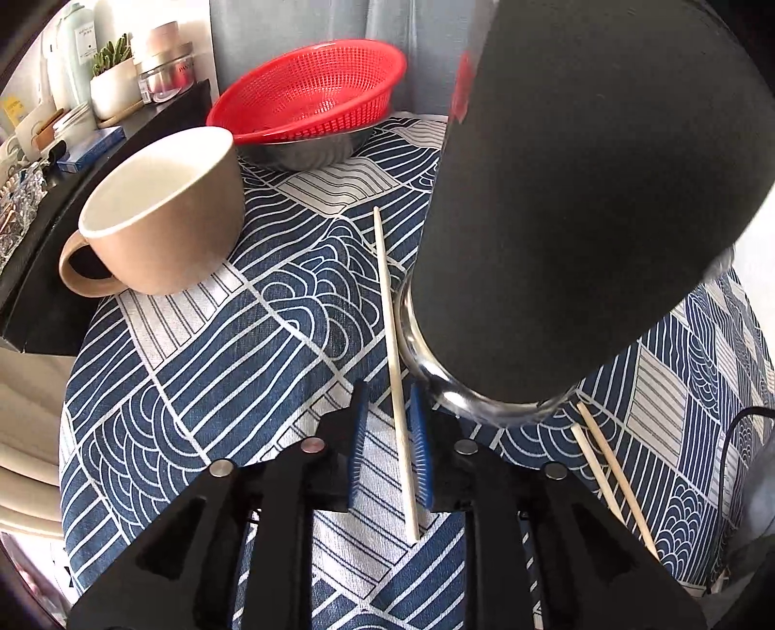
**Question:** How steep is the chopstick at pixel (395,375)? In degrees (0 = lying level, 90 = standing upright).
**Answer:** 1°

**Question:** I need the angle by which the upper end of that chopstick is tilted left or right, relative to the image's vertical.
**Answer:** 6° left

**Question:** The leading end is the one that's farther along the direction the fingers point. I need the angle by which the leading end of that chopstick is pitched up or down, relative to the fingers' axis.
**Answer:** 44° up

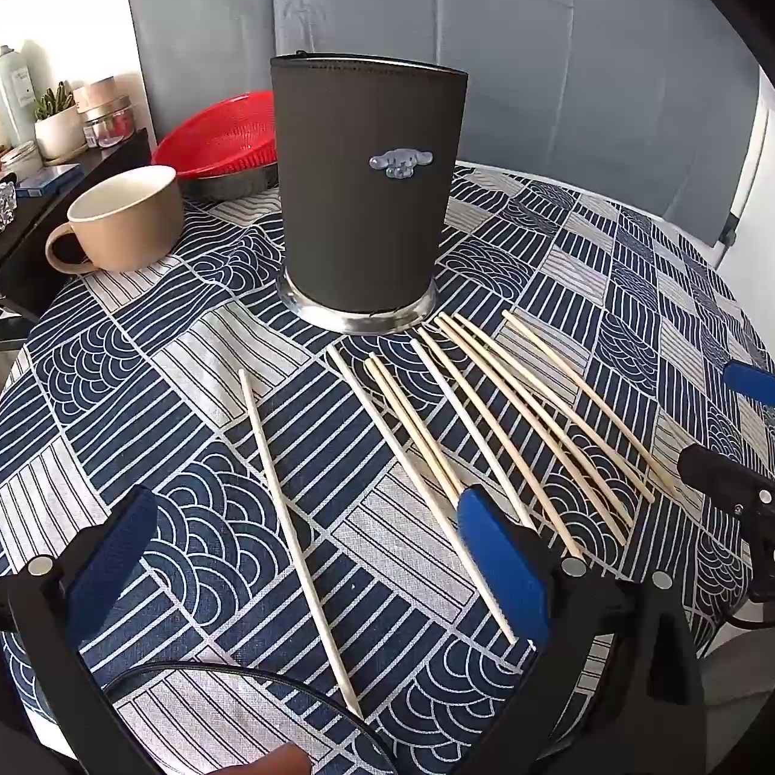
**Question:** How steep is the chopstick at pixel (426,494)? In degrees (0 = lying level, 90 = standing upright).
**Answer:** 2°

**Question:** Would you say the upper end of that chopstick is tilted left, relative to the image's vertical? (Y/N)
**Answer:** Y

